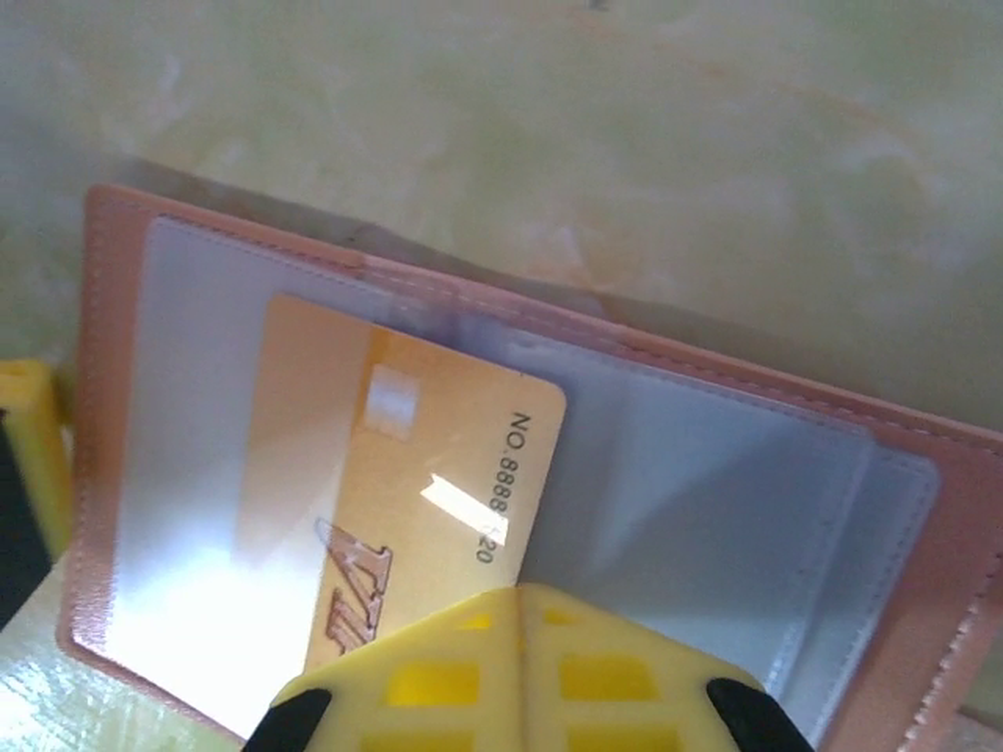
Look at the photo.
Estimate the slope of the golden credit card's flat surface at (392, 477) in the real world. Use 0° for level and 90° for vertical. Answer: 2 deg
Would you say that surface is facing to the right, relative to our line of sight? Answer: nope
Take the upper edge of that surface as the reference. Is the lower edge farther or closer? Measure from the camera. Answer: farther
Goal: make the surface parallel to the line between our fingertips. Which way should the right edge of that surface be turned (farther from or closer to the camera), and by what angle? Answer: turn it farther from the camera by 16 deg
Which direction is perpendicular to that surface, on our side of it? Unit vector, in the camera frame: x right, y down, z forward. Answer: [-0.29, 0.12, -0.95]
